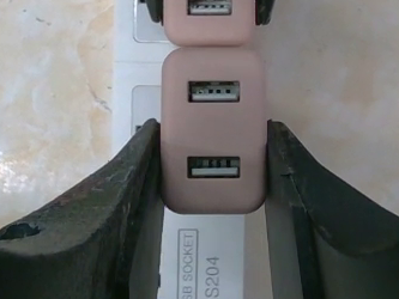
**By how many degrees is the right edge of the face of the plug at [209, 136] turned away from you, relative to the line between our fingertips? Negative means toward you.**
2

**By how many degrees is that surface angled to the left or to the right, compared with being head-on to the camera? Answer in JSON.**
{"direction": "left", "degrees": 1}

